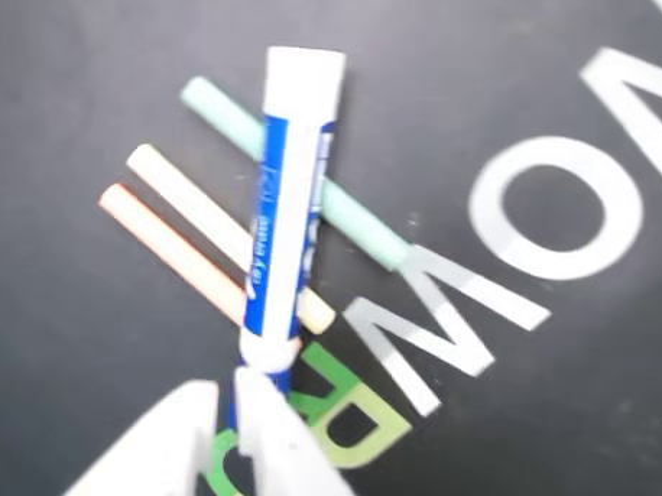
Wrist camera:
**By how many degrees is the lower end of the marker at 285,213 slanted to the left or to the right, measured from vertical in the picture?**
7 degrees left

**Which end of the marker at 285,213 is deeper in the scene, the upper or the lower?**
Lower

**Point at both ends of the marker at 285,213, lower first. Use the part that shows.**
263,388 and 307,49

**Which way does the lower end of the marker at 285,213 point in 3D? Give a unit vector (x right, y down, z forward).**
(-0.16, 0.91, 0.39)

